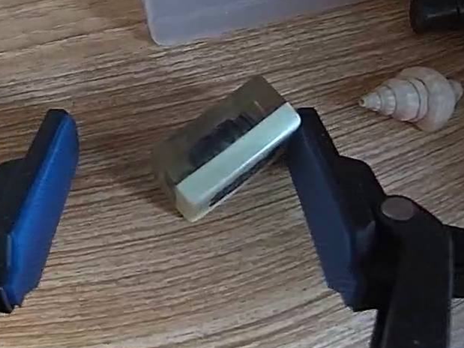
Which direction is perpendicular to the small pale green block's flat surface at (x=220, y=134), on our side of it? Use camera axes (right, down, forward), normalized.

(-0.13, -0.47, -0.87)

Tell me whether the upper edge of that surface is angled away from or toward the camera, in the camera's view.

away

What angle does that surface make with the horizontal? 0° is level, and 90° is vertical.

17 degrees

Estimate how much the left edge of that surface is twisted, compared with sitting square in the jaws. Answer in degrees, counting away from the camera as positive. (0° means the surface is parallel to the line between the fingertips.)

13

